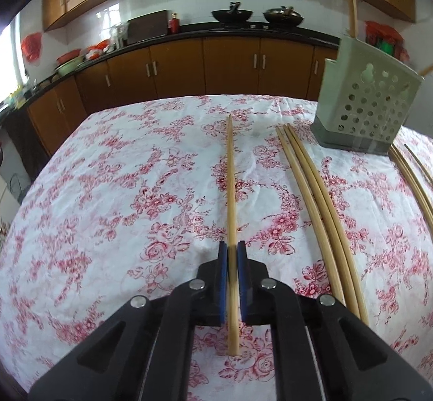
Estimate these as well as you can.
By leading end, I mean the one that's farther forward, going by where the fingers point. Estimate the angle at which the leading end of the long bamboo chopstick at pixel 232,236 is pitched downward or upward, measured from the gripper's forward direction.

Up by 36 degrees

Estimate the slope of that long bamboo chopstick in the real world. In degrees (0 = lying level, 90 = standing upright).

1 degree

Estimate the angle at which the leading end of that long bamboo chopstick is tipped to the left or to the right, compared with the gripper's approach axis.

Left by 1 degree

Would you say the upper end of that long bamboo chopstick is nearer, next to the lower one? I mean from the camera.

No

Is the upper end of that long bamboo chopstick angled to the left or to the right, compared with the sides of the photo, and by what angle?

Left by 1 degree

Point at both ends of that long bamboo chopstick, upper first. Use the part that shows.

229,114 and 234,355

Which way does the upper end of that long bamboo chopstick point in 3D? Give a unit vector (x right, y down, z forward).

[0.03, -0.77, 0.63]

